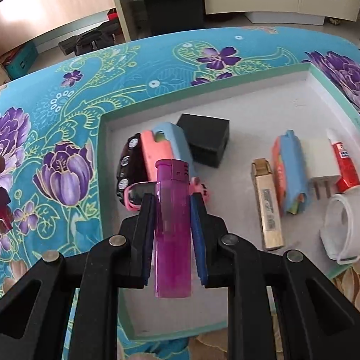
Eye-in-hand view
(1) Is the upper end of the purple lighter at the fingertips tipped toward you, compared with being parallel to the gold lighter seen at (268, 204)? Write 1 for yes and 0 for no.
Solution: 1
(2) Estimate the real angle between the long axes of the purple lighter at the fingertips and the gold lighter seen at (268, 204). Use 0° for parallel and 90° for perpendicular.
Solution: 11 degrees
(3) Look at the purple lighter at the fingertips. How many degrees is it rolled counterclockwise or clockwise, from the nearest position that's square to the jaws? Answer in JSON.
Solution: {"direction": "CCW", "degrees": 1}
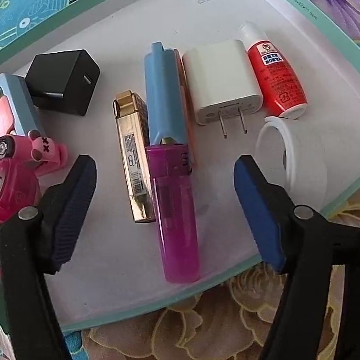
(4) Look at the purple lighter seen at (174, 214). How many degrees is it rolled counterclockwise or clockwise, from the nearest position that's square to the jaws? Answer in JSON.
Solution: {"direction": "CCW", "degrees": 8}
